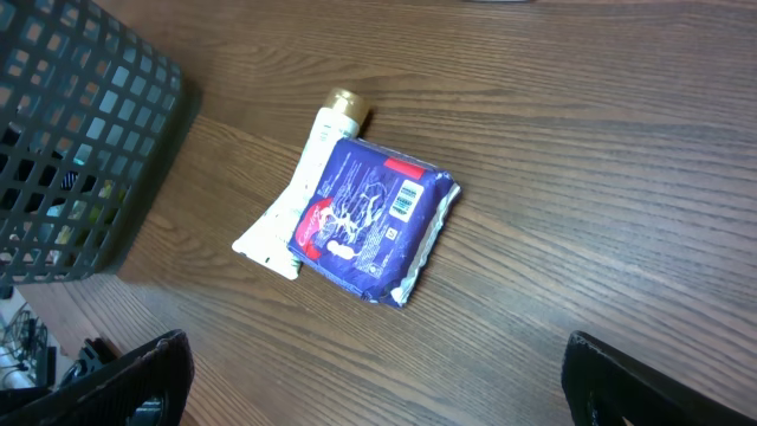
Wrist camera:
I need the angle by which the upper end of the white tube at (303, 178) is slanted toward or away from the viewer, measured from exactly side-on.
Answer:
toward by 6 deg
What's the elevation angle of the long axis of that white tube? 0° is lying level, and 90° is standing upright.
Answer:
2 deg
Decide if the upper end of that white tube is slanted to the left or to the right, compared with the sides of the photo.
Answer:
right
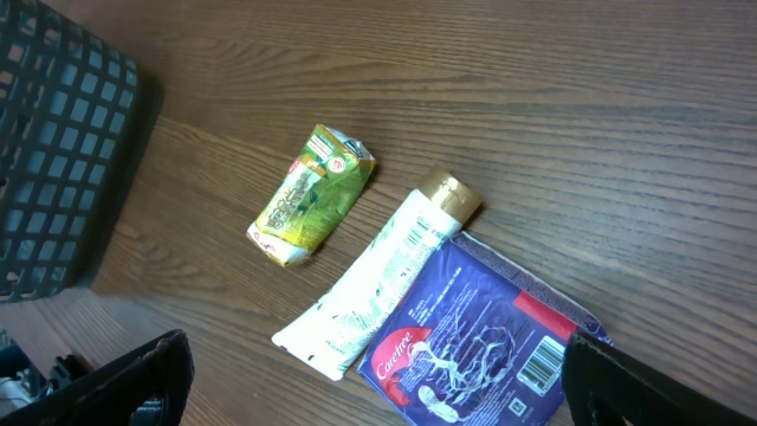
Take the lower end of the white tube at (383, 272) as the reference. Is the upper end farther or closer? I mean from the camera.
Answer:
closer
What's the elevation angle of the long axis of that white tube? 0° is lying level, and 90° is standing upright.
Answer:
3 deg
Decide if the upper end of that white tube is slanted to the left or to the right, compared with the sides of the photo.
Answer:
right
